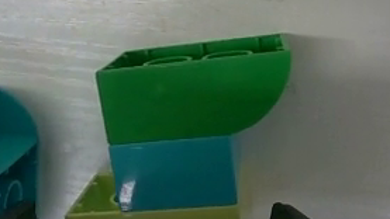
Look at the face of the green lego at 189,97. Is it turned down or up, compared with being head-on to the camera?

down

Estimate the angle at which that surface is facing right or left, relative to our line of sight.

left by 5 degrees

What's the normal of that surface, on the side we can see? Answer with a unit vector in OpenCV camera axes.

x=-0.07, y=0.26, z=-0.96

